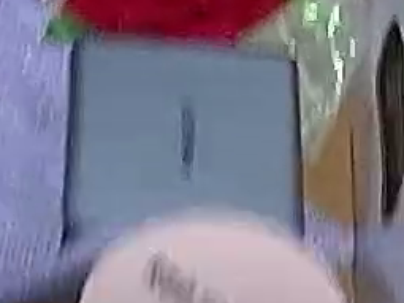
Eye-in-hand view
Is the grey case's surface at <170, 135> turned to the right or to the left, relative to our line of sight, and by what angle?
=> right by 5 deg
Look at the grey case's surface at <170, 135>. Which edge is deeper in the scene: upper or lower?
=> upper
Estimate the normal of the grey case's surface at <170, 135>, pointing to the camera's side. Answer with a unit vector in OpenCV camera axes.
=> x=0.09, y=-0.50, z=-0.86
